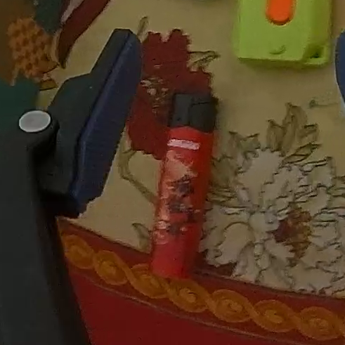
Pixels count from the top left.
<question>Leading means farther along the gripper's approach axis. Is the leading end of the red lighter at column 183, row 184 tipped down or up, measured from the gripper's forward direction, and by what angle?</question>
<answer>48 degrees up</answer>
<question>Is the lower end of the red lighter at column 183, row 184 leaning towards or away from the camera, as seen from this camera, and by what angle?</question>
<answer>9 degrees away from the camera</answer>
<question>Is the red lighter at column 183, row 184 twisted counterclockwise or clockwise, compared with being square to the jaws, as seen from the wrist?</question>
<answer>Clockwise</answer>
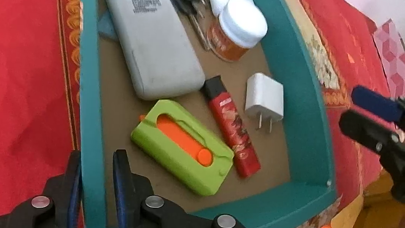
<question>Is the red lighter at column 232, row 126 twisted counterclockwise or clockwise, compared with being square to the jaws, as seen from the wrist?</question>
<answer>Counterclockwise</answer>
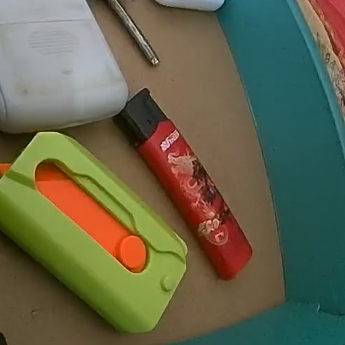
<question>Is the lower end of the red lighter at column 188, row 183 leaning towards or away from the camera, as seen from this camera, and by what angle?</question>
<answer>11 degrees away from the camera</answer>
